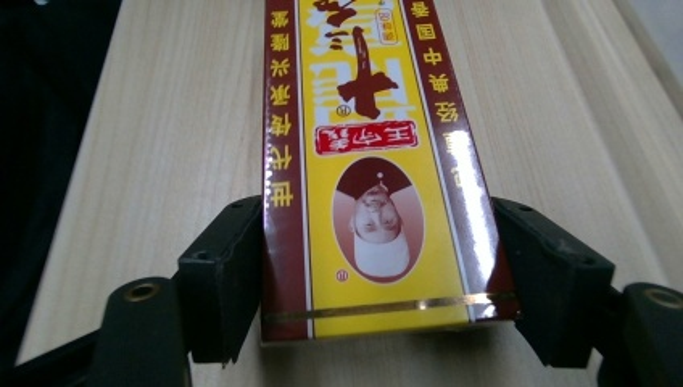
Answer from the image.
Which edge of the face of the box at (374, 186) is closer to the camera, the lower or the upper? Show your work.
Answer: Normal (right, down, forward): x=-0.01, y=-0.37, z=-0.93
Result: lower
